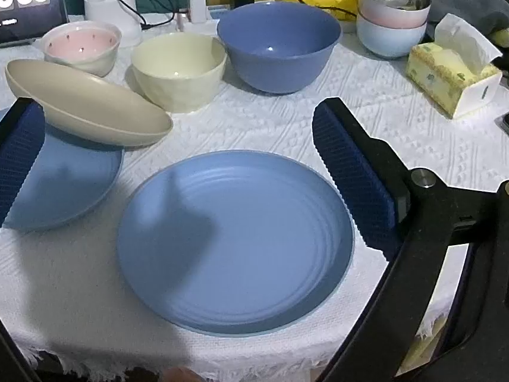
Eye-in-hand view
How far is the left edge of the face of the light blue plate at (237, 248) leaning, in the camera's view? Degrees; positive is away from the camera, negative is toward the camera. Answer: -5
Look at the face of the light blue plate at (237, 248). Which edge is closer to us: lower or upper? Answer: The lower edge.
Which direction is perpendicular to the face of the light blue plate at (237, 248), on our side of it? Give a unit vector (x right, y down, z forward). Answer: x=0.09, y=-0.59, z=-0.81
